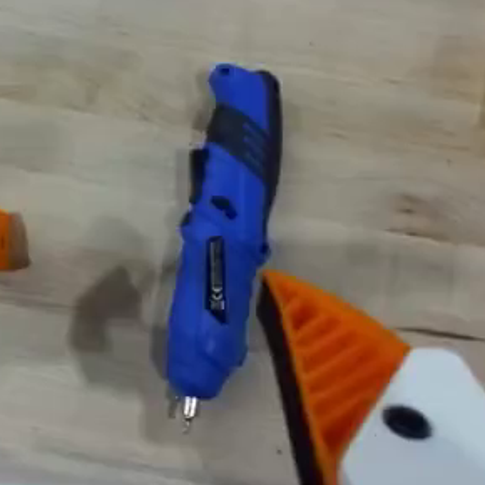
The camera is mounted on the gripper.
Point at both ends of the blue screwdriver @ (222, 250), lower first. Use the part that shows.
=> (188, 431) and (257, 67)
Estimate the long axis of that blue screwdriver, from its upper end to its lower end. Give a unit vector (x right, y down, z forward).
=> x=-0.18, y=0.97, z=-0.15
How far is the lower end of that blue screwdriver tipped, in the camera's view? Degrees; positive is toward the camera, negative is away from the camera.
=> 8
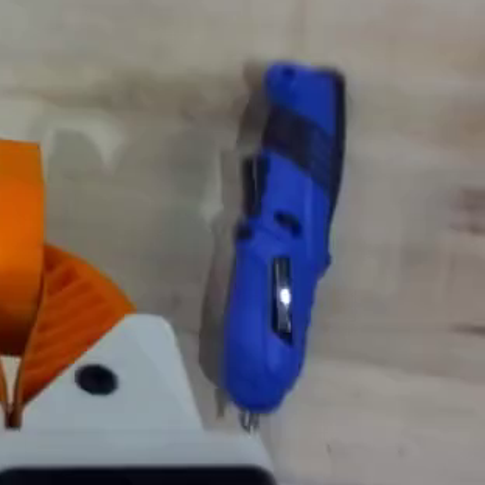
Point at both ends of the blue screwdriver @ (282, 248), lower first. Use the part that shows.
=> (252, 430) and (312, 63)
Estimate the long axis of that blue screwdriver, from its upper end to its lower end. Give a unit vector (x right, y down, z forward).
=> x=-0.16, y=0.99, z=0.04
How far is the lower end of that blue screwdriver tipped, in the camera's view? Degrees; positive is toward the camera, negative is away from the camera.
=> -3
